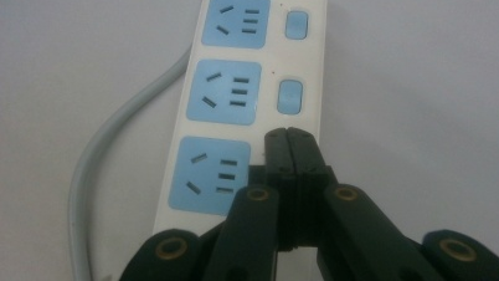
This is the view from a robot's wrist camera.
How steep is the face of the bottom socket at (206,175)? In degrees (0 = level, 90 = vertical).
0°
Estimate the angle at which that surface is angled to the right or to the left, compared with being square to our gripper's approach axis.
3° to the left
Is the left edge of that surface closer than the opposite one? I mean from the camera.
no
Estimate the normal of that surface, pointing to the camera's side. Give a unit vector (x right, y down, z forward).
(-0.09, -0.26, -0.96)
